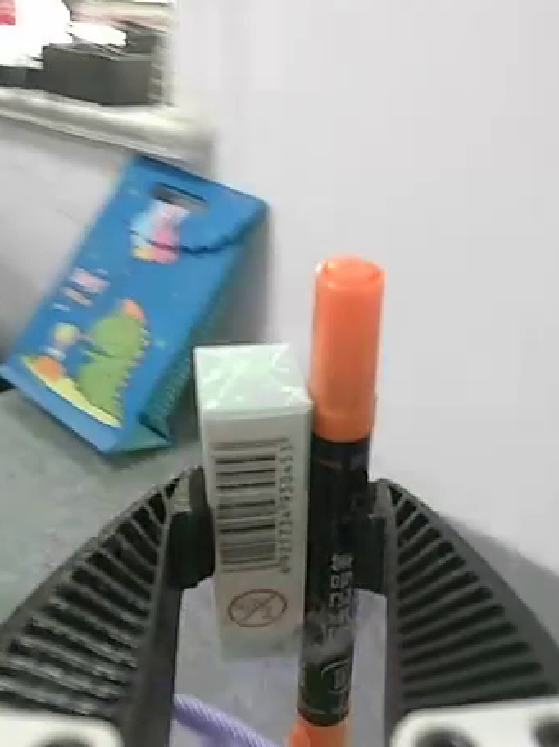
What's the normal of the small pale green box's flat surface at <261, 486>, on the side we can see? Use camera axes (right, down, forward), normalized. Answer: x=0.10, y=0.49, z=-0.86
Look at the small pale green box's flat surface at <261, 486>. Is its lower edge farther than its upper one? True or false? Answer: true
